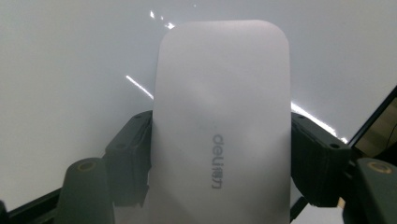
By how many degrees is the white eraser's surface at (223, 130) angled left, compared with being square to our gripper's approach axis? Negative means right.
6

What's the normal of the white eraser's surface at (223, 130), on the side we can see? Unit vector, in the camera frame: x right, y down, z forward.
[-0.08, -0.11, -0.99]

